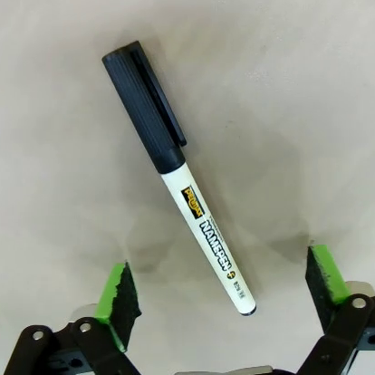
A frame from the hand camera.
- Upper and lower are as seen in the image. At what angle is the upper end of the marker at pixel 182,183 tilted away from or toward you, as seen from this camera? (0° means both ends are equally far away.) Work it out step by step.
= Ends: upper 119,48; lower 247,316
Axis, lower to upper (right, down, forward): (-0.40, -0.84, -0.36)
Result: Toward by 25°.
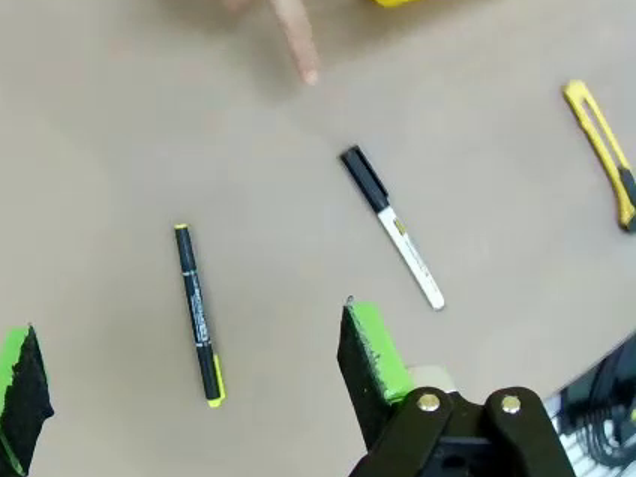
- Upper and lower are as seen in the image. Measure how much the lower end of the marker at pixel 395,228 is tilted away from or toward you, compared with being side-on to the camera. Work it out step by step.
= Ends: lower 440,309; upper 347,149
Axis, upper to lower (right, down, forward): (0.52, 0.84, 0.17)
Result: Away by 14°.
